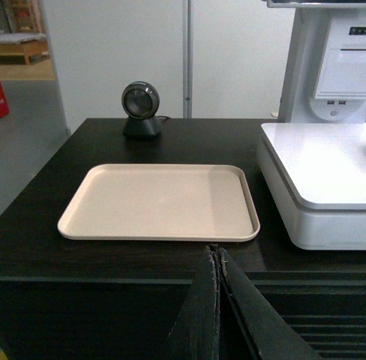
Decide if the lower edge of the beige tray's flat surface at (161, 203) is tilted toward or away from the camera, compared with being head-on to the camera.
toward
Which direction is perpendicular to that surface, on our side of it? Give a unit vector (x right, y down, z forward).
[-0.02, -0.86, -0.50]
